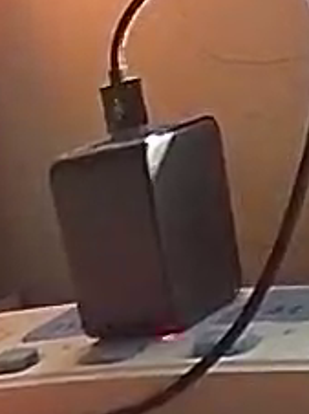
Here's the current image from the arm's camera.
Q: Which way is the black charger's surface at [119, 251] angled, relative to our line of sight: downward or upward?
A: Down.
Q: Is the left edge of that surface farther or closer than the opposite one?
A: Farther.
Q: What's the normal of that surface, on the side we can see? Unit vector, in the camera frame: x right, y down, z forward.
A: x=-0.48, y=0.27, z=-0.83
